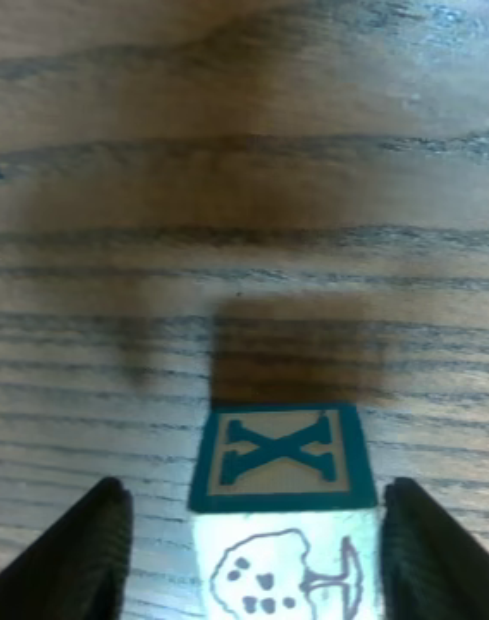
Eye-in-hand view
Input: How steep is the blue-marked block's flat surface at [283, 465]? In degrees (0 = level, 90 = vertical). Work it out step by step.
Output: Normal (right, down, forward): [-0.04, -0.90, -0.44]
Up: [-0.06, 0.39, -0.92]
Result: 87 degrees.
